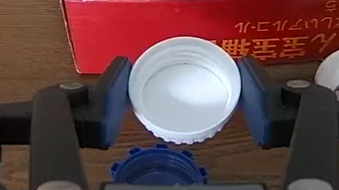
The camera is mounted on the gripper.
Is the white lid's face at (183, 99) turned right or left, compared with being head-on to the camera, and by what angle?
2° left
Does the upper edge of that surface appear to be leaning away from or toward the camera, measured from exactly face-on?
away
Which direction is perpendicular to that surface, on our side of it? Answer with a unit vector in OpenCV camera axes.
(-0.06, -0.28, -0.96)
